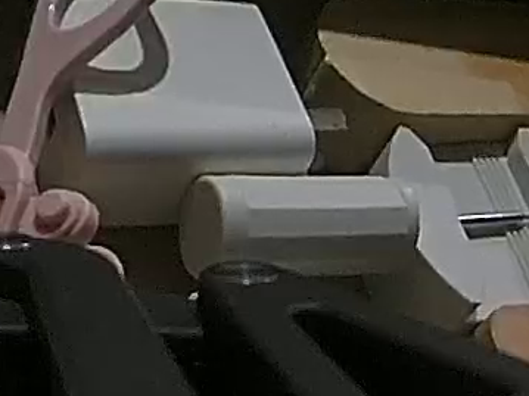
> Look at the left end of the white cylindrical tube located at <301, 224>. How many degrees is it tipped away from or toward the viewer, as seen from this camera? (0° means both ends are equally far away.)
32° toward the viewer
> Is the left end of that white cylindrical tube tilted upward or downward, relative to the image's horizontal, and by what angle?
2° upward
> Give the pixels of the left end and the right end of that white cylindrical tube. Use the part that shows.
<180, 218> and <421, 227>
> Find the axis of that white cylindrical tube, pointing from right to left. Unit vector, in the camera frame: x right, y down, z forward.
(-0.86, -0.06, -0.50)
